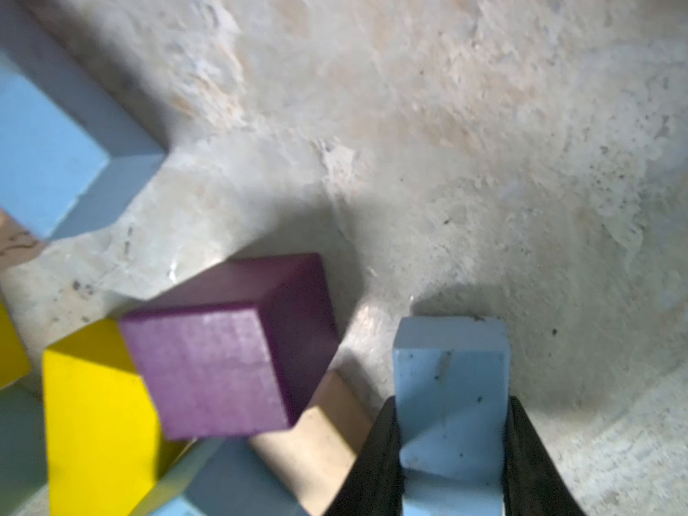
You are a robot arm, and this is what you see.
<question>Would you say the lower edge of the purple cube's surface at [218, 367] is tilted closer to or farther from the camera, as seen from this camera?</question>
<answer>Farther</answer>
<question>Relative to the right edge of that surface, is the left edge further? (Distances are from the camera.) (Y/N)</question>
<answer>Y</answer>
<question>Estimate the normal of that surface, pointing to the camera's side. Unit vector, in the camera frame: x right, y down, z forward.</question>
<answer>x=-0.30, y=0.33, z=-0.89</answer>
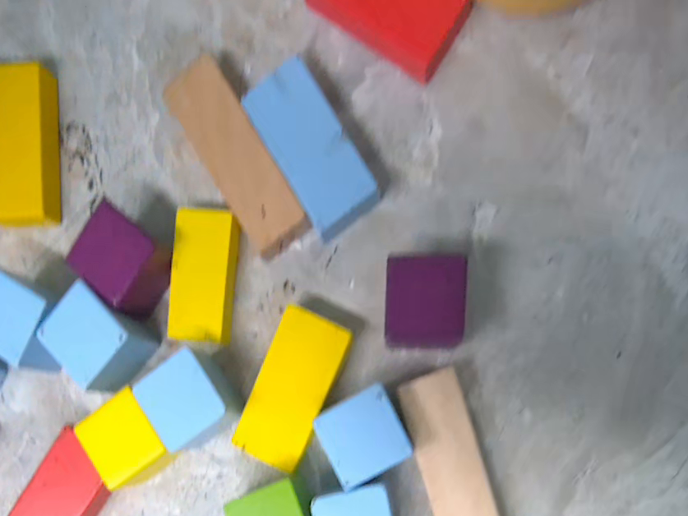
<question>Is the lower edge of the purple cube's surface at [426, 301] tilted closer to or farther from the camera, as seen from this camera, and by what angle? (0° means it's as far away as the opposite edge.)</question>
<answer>11° closer</answer>
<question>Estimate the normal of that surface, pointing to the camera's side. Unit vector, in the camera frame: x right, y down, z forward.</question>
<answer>x=-0.07, y=-0.26, z=-0.96</answer>
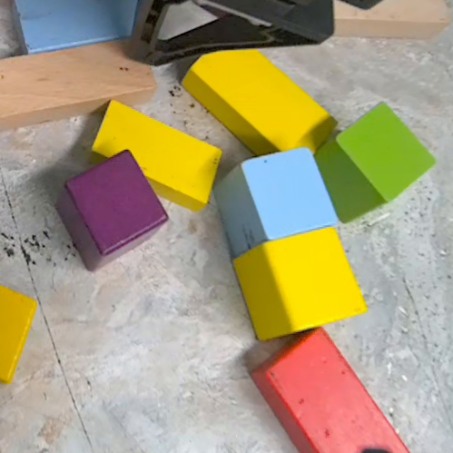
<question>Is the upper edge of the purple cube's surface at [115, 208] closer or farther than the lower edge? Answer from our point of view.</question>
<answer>Farther</answer>
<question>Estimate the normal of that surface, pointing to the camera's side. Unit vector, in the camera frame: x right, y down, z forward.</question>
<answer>x=0.34, y=-0.23, z=-0.91</answer>
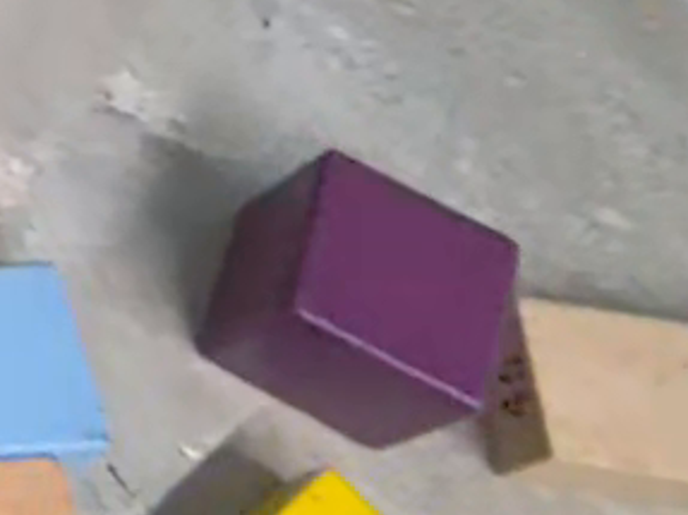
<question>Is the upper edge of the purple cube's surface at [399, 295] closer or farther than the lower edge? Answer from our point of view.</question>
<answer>Farther</answer>
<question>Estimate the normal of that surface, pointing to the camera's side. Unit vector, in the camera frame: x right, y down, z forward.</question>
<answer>x=0.46, y=-0.31, z=-0.83</answer>
